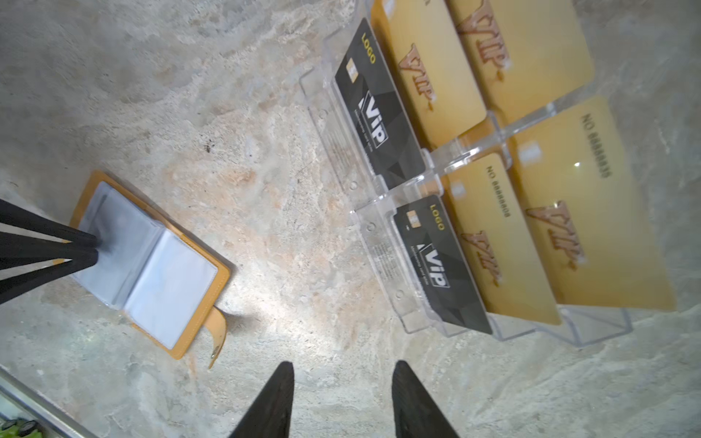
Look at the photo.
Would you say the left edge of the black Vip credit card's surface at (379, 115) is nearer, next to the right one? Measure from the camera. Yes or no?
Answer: no
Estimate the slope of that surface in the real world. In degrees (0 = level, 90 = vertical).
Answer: 58 deg
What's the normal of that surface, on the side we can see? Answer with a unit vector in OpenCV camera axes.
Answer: x=-0.80, y=0.39, z=-0.46
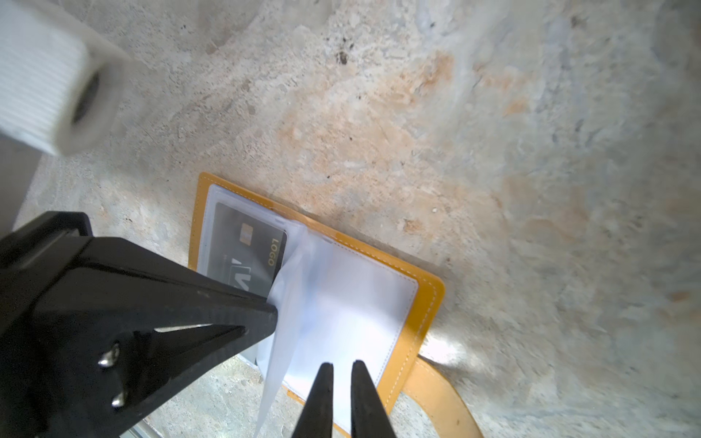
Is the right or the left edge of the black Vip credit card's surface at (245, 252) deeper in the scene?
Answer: the left edge
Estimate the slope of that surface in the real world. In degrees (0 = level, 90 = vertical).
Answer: 2 deg
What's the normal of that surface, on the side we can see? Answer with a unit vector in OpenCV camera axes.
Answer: x=-0.37, y=0.08, z=-0.93
